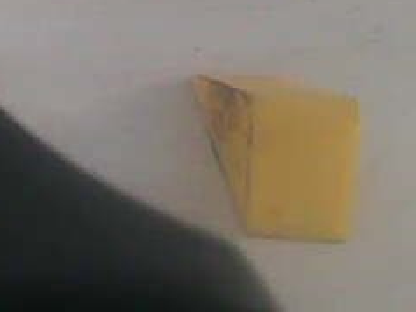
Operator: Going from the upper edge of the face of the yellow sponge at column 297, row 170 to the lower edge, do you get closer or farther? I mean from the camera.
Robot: farther
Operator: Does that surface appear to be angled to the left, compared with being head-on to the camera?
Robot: nope
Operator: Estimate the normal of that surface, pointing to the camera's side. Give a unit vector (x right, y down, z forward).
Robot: x=0.15, y=0.45, z=-0.88
